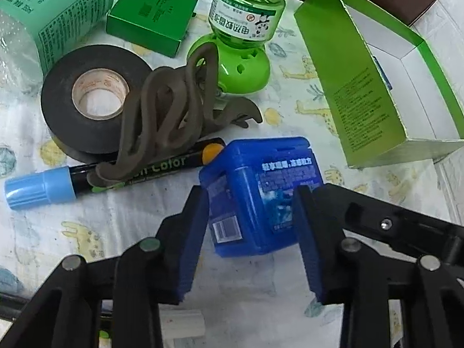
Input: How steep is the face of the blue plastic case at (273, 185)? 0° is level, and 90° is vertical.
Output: 4°
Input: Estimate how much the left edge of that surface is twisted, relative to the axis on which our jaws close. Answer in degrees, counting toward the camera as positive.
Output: 27
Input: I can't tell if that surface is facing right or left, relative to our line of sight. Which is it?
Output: right
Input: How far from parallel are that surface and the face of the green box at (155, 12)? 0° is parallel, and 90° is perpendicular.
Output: 2°
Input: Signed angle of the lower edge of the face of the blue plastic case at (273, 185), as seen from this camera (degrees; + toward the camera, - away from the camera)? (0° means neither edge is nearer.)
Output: 15
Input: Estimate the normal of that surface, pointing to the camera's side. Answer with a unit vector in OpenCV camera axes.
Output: [0.39, -0.25, -0.89]
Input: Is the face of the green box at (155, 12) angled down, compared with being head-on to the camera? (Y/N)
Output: N
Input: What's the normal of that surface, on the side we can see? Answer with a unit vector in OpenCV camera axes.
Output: [0.42, -0.26, -0.87]
